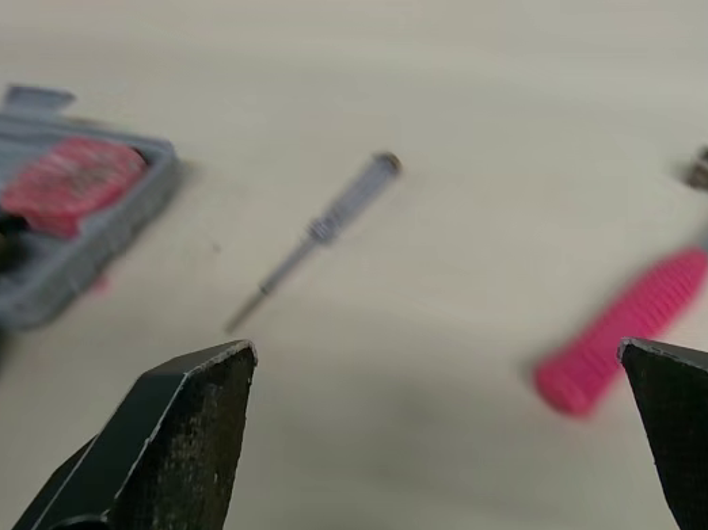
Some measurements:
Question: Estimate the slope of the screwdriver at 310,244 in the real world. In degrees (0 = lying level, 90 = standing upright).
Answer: 0 degrees

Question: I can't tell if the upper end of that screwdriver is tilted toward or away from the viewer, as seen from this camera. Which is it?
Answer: away from the viewer

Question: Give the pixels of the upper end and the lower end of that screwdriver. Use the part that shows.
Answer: 396,158 and 224,330

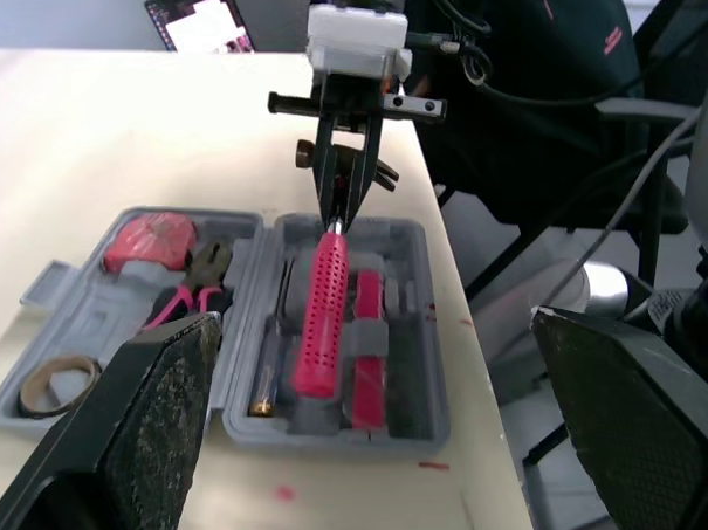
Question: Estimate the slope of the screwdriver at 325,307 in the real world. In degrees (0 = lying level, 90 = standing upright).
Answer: 3 degrees

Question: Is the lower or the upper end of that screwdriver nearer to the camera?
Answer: the lower end

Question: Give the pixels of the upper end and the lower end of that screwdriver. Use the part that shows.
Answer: 336,219 and 314,398

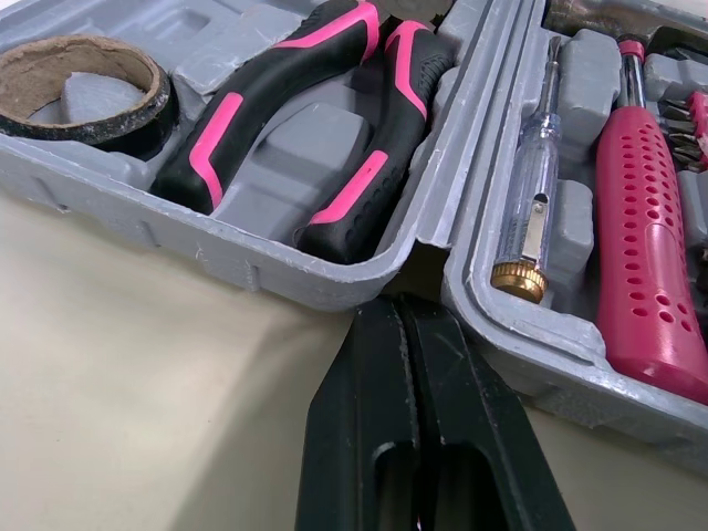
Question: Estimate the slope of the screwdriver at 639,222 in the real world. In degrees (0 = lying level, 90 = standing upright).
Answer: 7 degrees

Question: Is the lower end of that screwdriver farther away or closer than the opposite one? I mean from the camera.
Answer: closer

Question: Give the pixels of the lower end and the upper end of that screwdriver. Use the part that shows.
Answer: 654,400 and 623,39

